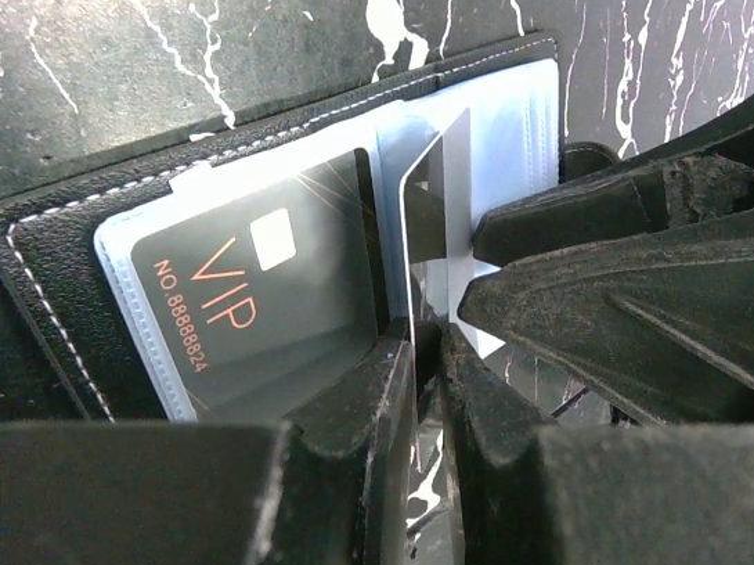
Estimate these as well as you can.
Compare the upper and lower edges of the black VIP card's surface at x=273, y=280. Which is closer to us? Upper.
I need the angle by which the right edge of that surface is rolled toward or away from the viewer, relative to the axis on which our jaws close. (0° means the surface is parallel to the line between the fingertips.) 49 deg away.
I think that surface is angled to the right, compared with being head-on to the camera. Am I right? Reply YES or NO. YES
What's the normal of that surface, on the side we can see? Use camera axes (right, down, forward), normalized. (0.68, 0.29, -0.68)
